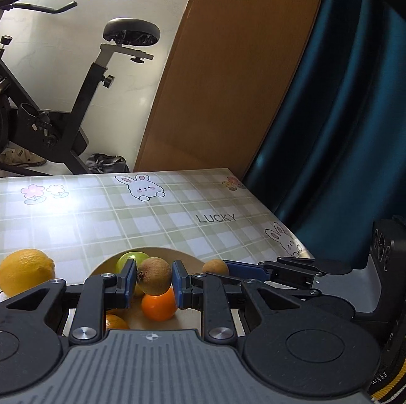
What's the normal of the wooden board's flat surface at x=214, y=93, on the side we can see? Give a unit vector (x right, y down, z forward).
x=0.11, y=0.61, z=-0.79

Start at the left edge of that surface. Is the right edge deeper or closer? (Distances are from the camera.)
deeper

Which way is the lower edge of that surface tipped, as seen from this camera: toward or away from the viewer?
away

